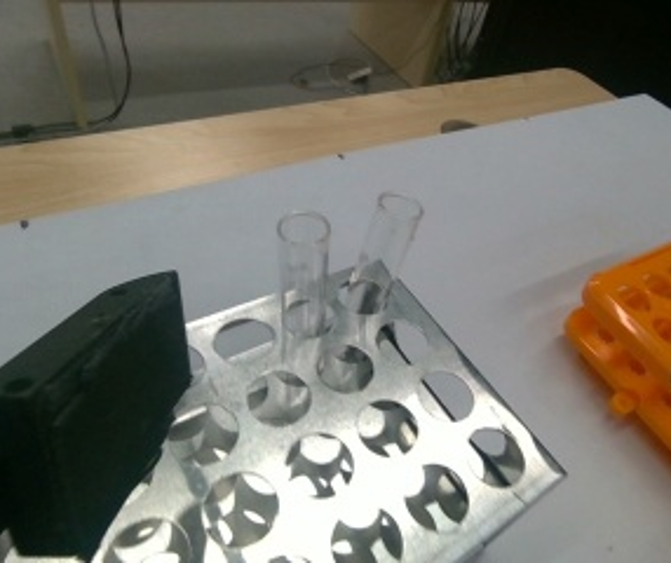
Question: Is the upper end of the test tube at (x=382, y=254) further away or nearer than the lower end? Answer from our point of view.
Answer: Nearer.

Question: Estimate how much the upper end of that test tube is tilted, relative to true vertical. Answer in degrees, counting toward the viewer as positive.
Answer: -3

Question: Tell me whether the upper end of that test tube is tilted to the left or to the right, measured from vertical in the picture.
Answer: Right.

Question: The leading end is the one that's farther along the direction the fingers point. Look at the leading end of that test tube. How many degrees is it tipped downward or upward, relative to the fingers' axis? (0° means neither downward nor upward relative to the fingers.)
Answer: Down by 62 degrees.

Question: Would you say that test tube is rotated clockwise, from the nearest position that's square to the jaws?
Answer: Yes.

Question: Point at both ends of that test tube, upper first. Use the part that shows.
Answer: (x=404, y=195) and (x=360, y=313)

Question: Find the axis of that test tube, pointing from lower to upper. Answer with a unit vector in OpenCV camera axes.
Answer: (0.20, -0.68, -0.70)

